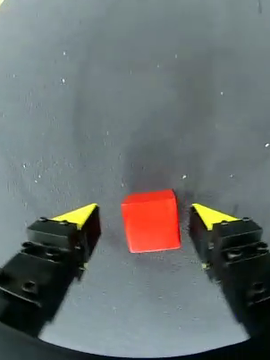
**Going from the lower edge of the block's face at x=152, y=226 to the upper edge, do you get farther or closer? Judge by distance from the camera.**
closer

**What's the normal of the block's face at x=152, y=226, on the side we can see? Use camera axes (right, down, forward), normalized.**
[-0.12, 0.12, -0.99]

